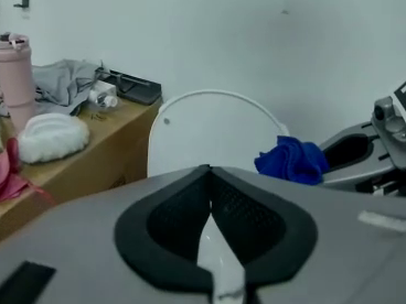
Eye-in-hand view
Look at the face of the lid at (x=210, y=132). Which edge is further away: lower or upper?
Lower.
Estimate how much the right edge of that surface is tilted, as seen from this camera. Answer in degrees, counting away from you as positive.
-15
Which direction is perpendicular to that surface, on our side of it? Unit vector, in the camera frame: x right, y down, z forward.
(-0.27, 0.52, -0.81)
